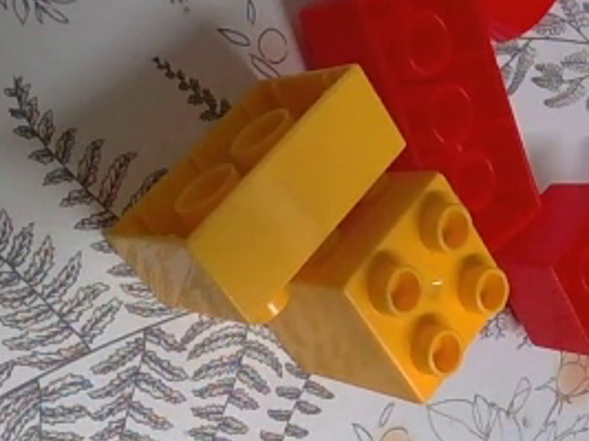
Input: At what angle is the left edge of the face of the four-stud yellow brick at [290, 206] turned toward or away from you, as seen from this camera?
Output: Toward by 34°
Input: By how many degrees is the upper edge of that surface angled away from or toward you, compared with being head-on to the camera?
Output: 0°
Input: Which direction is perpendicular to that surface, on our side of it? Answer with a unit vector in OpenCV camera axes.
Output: x=0.57, y=0.02, z=-0.82
